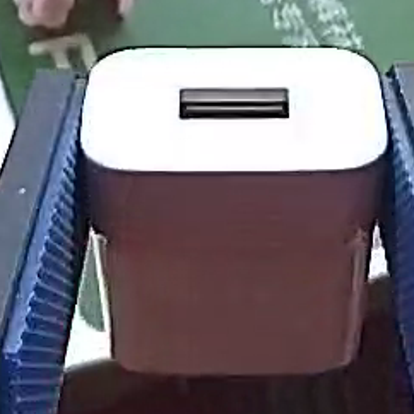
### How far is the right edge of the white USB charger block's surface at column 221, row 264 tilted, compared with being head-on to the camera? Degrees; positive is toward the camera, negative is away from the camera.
1

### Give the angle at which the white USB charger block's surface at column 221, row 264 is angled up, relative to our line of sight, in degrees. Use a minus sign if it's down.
-42

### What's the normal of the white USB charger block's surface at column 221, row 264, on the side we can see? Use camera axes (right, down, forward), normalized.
[-0.02, 0.63, -0.77]

